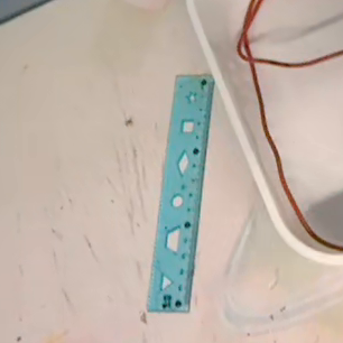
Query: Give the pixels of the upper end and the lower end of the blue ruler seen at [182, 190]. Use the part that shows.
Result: [195, 75] and [168, 312]
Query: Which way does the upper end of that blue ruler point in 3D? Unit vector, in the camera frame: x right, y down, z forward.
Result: (0.10, -0.97, 0.21)
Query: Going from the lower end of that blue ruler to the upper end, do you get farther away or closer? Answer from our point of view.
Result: farther away
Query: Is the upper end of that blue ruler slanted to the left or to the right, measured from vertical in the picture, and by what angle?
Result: 6 degrees right
